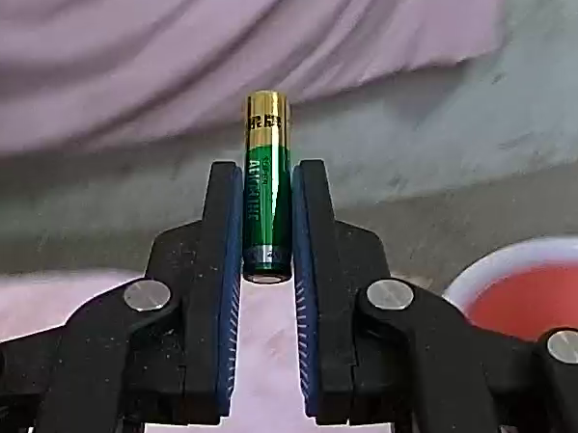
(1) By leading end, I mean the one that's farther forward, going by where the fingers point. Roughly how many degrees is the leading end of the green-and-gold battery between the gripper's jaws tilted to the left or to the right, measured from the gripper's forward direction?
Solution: right by 3 deg
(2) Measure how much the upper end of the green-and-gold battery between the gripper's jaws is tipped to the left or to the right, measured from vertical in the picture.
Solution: right by 2 deg
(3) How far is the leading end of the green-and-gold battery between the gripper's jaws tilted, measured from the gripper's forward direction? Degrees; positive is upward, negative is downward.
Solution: 24
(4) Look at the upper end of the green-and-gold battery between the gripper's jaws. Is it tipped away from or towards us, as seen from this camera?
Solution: away
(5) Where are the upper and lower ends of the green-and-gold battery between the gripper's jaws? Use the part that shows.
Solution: (271, 91) and (266, 282)
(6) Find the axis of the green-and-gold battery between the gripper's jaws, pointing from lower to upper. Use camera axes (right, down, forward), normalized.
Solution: (0.00, -0.84, 0.54)
